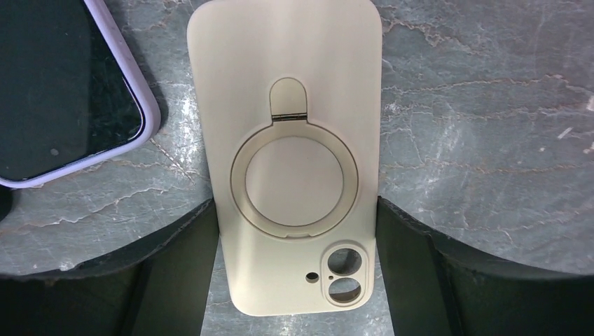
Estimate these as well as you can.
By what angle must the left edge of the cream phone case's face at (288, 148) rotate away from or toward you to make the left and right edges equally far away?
turn it 2° toward me
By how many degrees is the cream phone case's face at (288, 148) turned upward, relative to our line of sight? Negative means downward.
-17
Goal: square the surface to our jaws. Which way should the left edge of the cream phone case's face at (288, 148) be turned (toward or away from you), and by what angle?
0°
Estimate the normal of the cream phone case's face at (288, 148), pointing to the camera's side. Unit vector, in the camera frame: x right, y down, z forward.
x=0.00, y=0.35, z=-0.94
